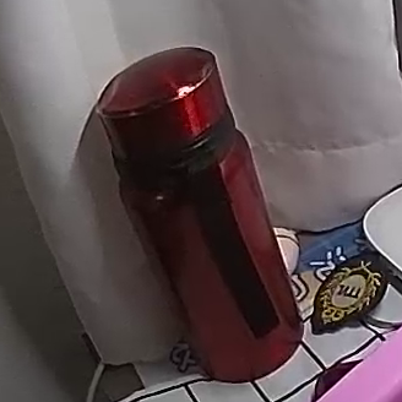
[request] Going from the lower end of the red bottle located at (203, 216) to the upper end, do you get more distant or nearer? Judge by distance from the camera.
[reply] Nearer.
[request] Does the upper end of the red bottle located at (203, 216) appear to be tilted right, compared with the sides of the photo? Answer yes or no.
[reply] No.
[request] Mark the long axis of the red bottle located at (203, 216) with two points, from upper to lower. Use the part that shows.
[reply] (146, 57) and (270, 372)
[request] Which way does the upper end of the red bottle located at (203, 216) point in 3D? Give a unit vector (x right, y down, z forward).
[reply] x=-0.35, y=-0.83, z=-0.45
